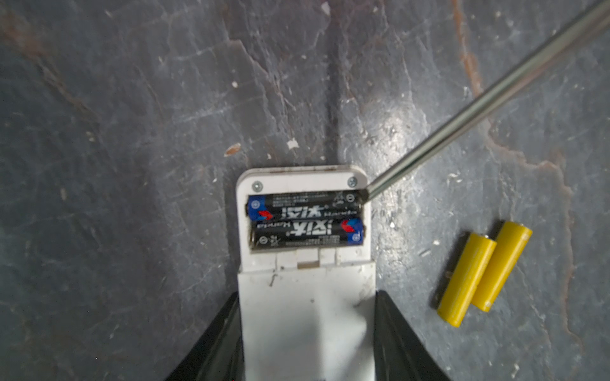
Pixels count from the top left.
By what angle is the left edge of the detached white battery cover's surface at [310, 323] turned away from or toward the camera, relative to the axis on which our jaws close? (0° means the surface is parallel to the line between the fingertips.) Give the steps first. Normal (right, down, forward): [0.08, 0.13, -0.99]
Line between the fingertips: [1.00, 0.00, -0.01]
Result: 5° toward
